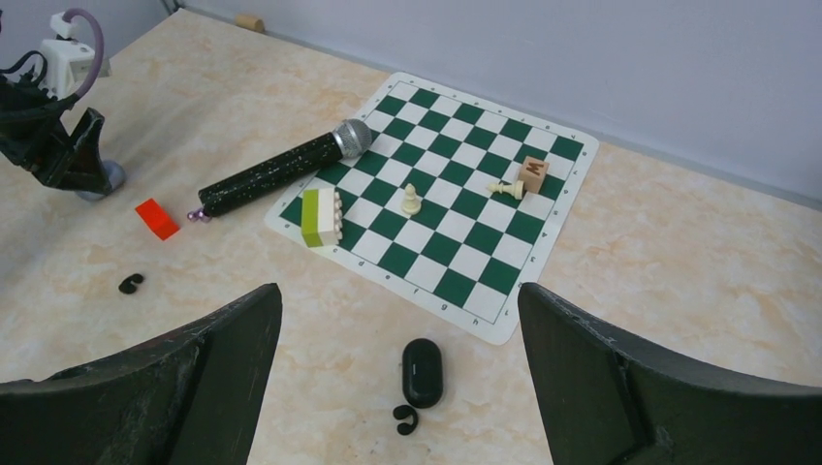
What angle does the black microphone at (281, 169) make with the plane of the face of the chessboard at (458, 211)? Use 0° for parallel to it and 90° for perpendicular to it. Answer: 3°
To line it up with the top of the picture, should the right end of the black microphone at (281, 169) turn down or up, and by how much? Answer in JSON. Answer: {"turn": "down", "degrees": 24}
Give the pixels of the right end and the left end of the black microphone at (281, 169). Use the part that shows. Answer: (369, 130) and (185, 213)
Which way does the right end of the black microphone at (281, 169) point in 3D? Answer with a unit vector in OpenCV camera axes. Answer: [0.88, -0.44, 0.17]
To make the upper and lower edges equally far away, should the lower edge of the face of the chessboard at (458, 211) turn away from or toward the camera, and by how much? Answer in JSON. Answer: {"turn": "away", "degrees": 35}
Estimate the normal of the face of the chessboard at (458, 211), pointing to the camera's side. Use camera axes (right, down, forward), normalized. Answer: [-0.05, -0.53, -0.84]
